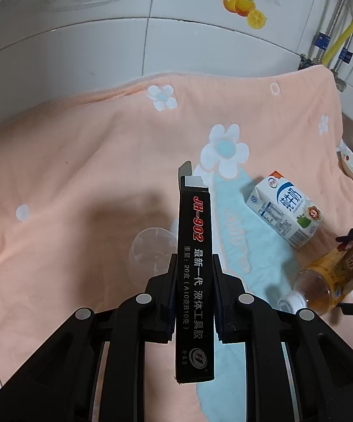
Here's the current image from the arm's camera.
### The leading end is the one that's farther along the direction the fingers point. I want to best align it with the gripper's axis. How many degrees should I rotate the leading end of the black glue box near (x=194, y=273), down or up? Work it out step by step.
Ends: upper (x=195, y=161); lower (x=194, y=383)
Axis, lower to upper (right, down, forward): (0.05, -0.88, 0.48)
Fingers: (0.08, -0.27, 0.96)
Result: Turn it 45° down.

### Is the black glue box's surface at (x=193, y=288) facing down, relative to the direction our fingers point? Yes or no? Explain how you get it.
Normal (right, down, forward): (0.01, -0.48, -0.87)
Fingers: (0.08, -0.27, 0.96)
Result: No.

